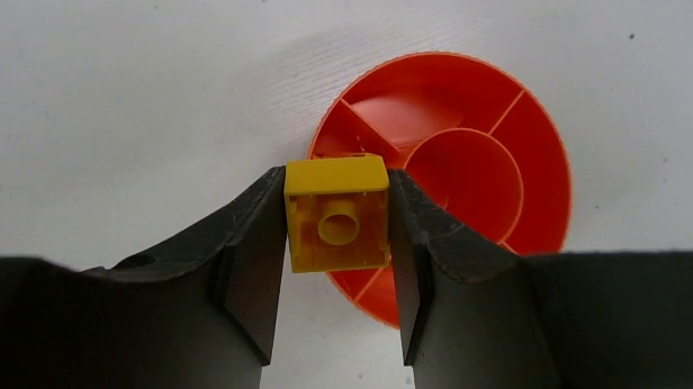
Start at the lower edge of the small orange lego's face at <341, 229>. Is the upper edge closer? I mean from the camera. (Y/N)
Y
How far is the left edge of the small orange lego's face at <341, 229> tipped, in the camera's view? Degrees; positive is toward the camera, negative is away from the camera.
4
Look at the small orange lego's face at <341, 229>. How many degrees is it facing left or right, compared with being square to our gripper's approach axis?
right by 5 degrees
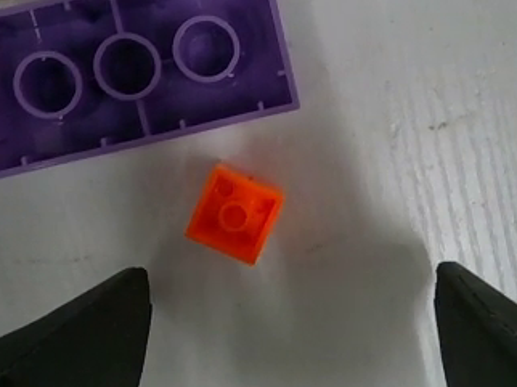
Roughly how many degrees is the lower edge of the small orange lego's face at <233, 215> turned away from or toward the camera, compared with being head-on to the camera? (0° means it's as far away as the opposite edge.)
away from the camera by 7 degrees
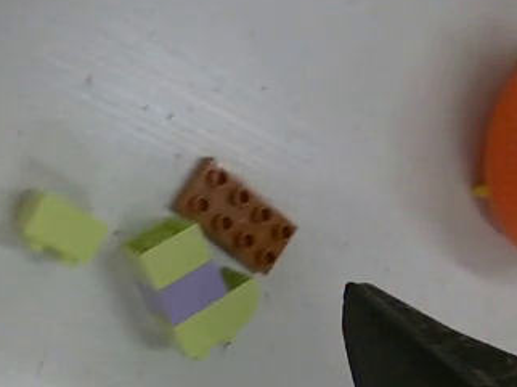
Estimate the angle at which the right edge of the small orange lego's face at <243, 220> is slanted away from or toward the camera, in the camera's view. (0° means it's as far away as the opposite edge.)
away from the camera by 29 degrees
